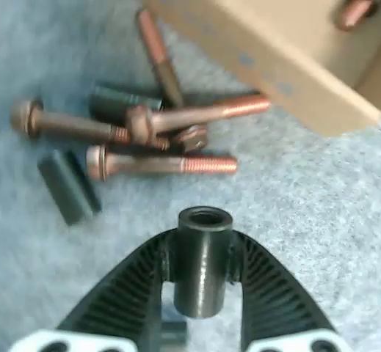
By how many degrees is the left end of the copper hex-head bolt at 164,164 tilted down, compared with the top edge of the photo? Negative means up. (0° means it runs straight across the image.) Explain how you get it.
Ends: left 86,163; right 237,166
Result: -1
